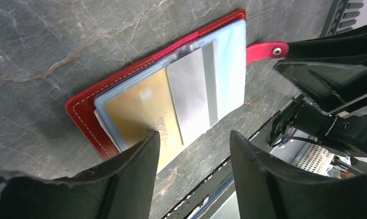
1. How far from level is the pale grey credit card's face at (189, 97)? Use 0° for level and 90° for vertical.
1 deg
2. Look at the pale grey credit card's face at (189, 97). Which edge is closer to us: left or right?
the left edge
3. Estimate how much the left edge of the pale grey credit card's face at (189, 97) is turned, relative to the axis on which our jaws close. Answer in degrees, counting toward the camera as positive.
44
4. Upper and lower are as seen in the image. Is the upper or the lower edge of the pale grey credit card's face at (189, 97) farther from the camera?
the lower edge
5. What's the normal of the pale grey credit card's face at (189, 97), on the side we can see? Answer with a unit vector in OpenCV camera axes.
(0.66, 0.40, -0.64)
